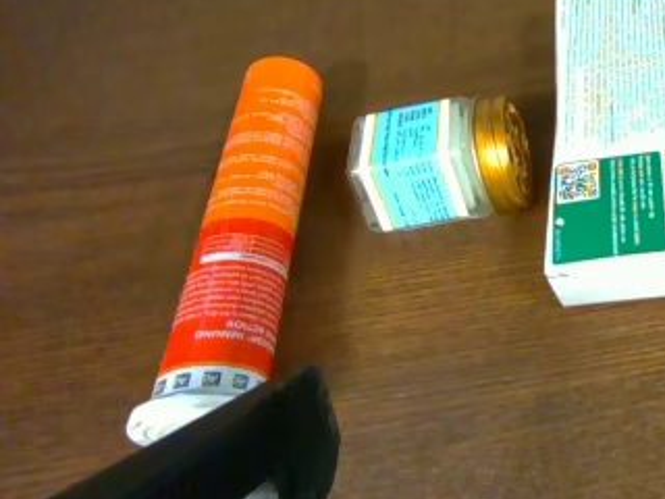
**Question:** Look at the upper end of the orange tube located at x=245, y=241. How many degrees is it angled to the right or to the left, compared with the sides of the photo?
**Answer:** right by 14 deg

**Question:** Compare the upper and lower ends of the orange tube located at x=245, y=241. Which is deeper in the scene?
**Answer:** upper

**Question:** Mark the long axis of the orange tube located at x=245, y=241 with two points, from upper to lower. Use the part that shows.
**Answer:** x=289, y=59 and x=195, y=445

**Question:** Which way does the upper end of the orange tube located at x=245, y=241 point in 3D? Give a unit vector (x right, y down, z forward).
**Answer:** [0.10, -0.87, 0.49]

